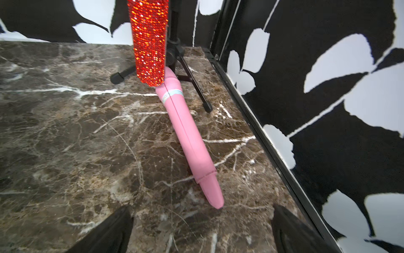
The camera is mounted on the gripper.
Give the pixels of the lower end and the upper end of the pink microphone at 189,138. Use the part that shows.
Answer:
219,208 and 160,69
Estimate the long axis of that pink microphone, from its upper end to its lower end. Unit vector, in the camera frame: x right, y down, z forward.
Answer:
x=0.42, y=0.82, z=-0.39
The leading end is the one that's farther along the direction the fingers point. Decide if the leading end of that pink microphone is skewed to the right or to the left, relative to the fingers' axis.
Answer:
left
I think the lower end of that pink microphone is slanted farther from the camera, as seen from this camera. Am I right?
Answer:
no
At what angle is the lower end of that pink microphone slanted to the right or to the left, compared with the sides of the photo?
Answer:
right by 23 degrees
